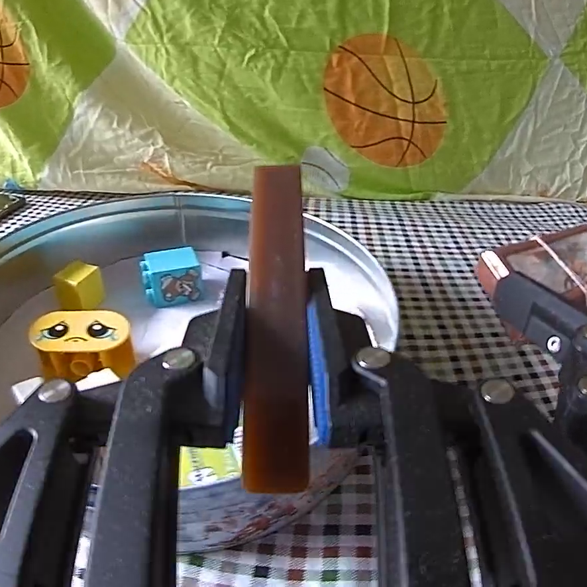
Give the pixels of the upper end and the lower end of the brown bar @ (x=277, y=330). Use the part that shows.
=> (x=278, y=165) and (x=275, y=493)
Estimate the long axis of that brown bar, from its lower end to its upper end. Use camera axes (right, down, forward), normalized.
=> x=-0.01, y=-0.90, z=0.43
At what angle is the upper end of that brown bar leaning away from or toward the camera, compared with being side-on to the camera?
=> away from the camera by 24 degrees
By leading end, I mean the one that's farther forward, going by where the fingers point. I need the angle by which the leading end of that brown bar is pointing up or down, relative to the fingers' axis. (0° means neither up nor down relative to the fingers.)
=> up by 33 degrees
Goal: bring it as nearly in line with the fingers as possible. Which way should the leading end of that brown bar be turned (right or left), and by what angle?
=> turn it left by 1 degree
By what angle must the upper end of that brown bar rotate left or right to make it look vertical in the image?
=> turn it left by 1 degree
